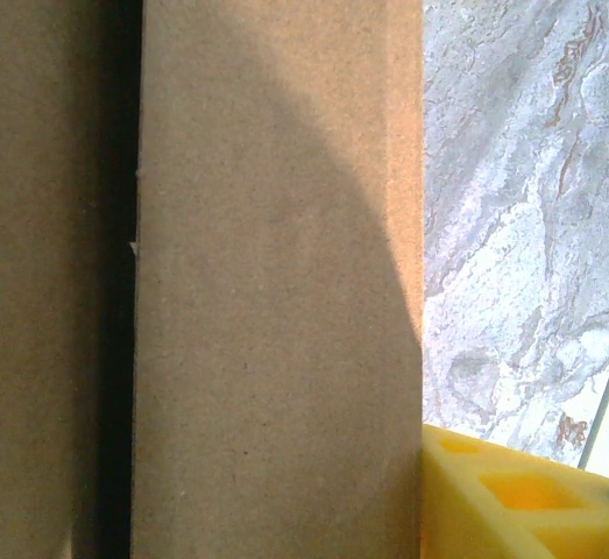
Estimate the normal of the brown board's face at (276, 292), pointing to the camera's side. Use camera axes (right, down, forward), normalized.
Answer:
x=0.31, y=0.00, z=-0.95
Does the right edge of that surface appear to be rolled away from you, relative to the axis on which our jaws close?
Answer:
yes
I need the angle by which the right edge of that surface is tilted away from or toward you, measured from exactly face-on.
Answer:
15 degrees away from me
